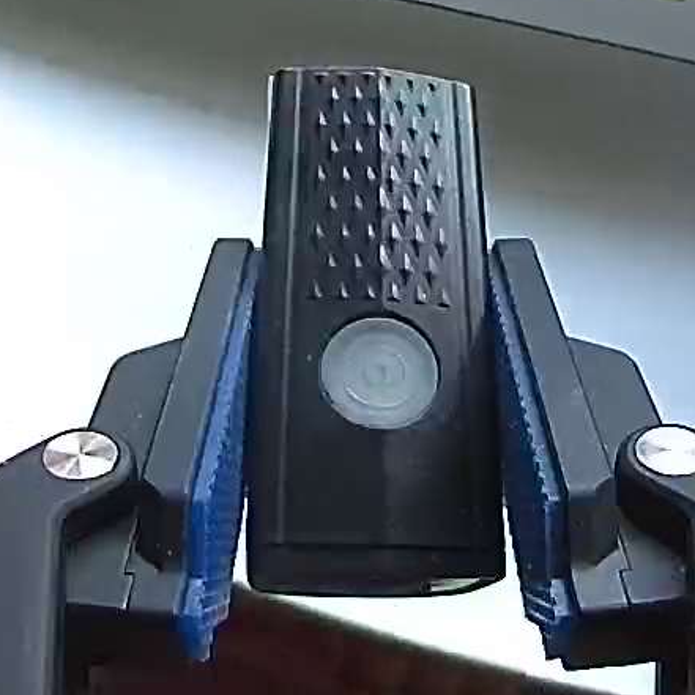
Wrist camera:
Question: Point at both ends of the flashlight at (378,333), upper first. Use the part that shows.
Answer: (378,67) and (377,598)

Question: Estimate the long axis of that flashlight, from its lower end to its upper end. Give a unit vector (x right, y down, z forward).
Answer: [0.02, -0.94, 0.34]

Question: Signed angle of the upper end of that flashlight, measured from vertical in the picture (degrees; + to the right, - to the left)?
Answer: 0

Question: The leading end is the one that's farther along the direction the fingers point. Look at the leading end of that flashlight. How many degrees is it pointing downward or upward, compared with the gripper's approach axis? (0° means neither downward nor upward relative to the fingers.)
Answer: Up by 36 degrees.

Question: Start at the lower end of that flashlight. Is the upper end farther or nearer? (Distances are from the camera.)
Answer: Farther.

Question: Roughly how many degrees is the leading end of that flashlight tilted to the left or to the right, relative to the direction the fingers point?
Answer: Right by 1 degree.

